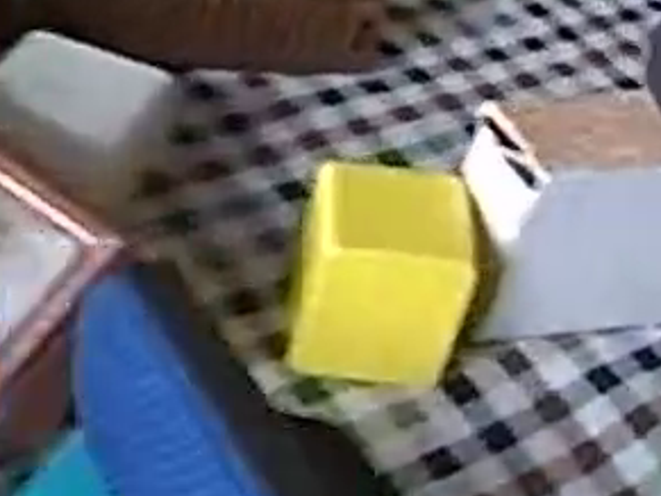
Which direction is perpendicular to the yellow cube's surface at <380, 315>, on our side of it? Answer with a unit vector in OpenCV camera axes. x=0.09, y=0.61, z=-0.79
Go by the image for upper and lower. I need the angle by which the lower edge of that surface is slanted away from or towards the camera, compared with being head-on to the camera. 41 degrees away from the camera
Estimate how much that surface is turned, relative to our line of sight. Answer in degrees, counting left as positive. -9
